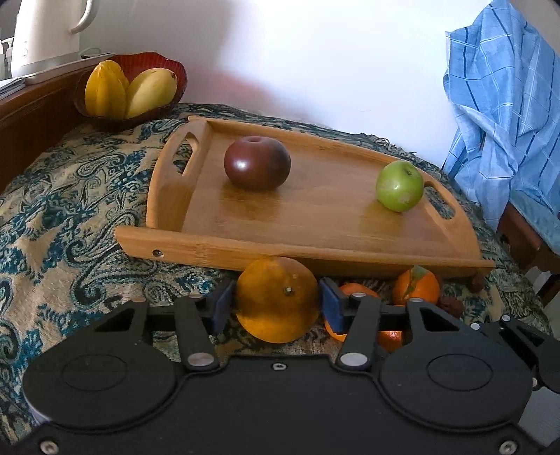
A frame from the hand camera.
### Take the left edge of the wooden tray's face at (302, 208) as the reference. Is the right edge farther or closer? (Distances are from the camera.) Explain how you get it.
Normal (right, down, forward): [0.23, -0.74, -0.64]
Result: farther

